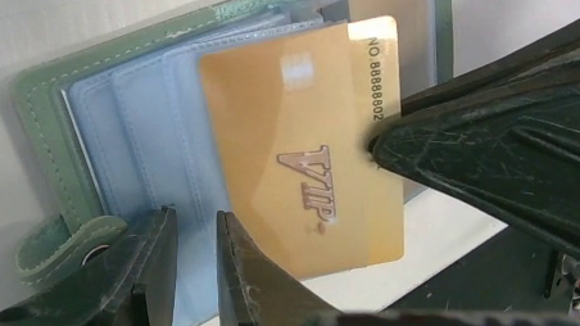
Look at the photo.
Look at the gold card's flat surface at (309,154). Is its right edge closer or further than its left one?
Further

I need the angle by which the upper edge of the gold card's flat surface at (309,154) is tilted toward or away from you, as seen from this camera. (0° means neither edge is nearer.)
Toward by 25°

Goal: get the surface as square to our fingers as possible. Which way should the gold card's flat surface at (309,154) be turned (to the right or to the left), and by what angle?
Turn it left by 4°

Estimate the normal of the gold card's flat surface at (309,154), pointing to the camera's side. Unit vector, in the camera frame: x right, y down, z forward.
x=0.19, y=0.43, z=-0.88

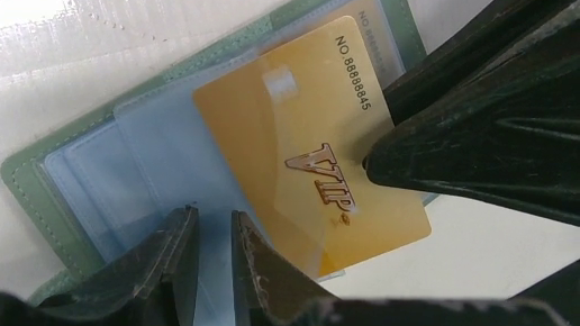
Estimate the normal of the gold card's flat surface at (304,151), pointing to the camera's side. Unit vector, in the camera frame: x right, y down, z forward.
x=0.08, y=0.32, z=-0.94

